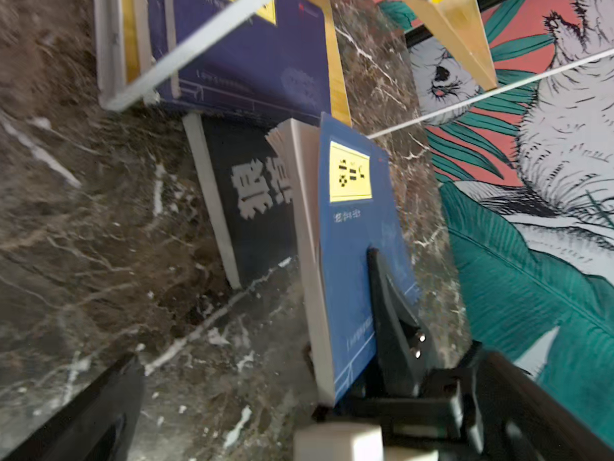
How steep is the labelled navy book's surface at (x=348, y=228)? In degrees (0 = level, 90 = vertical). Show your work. Normal (right, down, forward): x=0.86, y=-0.06, z=-0.50
Up: x=0.77, y=-0.14, z=-0.63
Result: 10 degrees.
